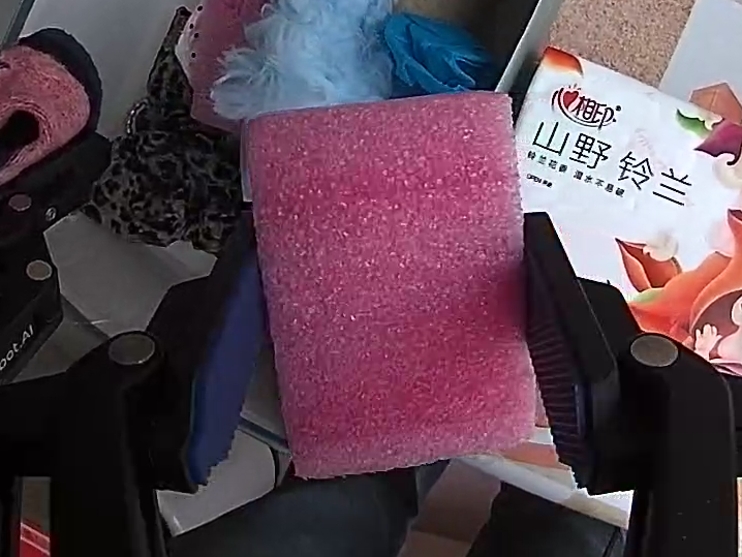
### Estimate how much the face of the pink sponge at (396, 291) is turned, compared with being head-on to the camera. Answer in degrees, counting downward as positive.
14

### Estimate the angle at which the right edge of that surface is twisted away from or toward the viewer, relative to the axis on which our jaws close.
Away by 2°

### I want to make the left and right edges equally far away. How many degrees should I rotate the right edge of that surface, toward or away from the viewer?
Turn it toward the viewer by 2°

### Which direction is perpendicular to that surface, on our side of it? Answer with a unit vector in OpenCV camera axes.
[-0.01, 0.22, -0.97]

